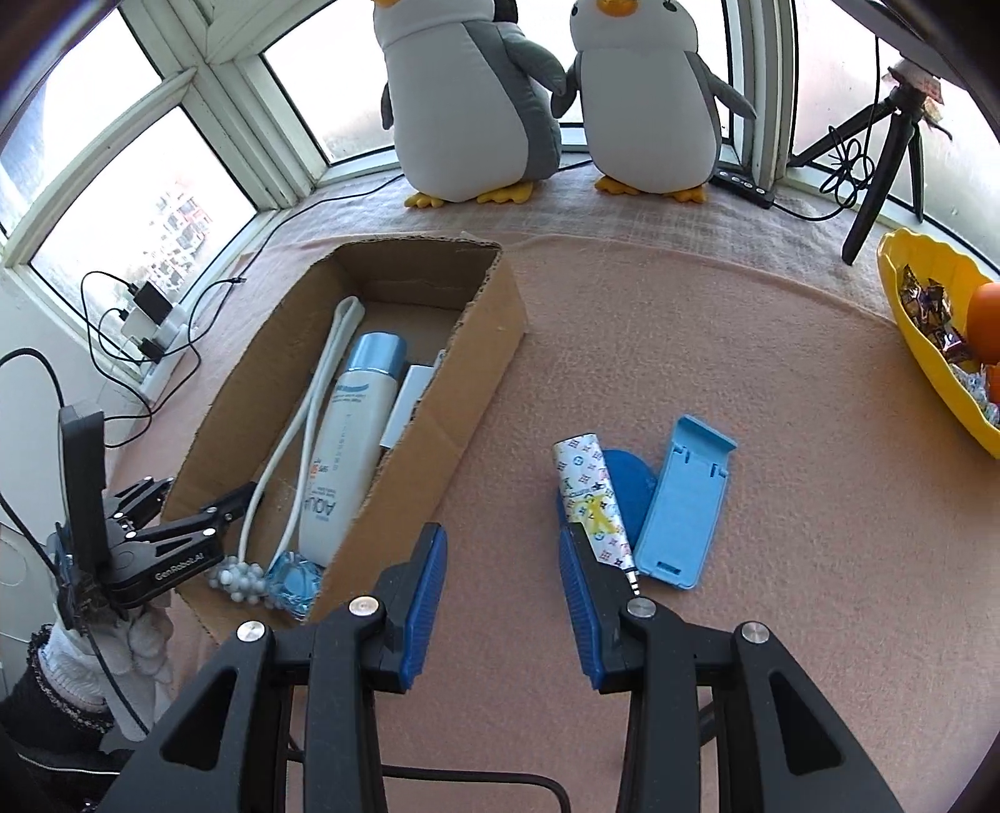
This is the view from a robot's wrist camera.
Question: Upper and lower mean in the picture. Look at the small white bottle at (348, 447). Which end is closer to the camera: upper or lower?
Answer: lower

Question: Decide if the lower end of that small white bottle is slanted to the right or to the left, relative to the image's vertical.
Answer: left

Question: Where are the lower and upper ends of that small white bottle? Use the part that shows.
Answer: (314, 563) and (392, 333)

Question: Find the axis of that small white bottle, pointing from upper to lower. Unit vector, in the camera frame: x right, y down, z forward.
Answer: [-0.24, 0.90, -0.37]

